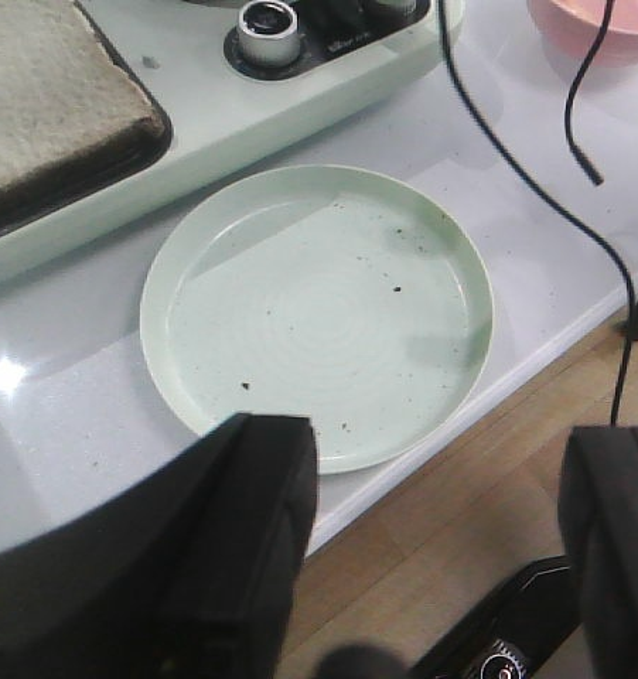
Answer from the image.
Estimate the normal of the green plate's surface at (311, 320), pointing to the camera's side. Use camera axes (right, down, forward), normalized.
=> (-0.02, -0.42, -0.91)
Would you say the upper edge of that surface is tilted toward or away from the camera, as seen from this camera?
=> away
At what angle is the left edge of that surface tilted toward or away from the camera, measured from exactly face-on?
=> 2° away
